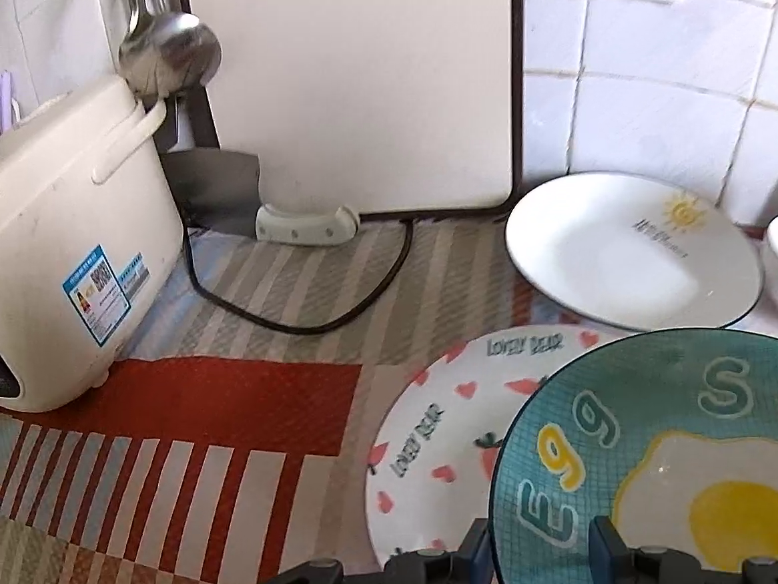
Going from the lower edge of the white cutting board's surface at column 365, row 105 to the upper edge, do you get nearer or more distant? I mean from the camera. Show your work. Normal (right, down, forward): (-0.21, 0.59, -0.78)
Result: Nearer.
